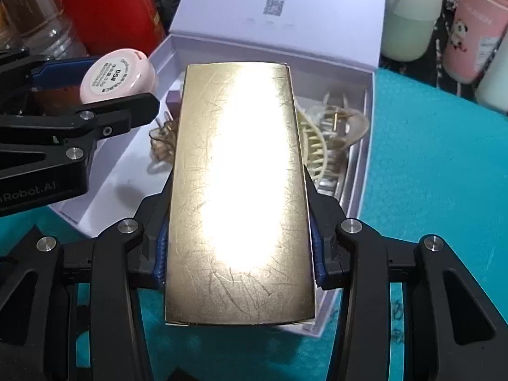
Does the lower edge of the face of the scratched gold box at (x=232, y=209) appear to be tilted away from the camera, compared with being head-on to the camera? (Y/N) N
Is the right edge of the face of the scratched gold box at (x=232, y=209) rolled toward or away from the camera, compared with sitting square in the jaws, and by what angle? 1° toward the camera
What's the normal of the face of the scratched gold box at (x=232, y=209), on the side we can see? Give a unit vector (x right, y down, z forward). [0.03, -0.29, -0.96]
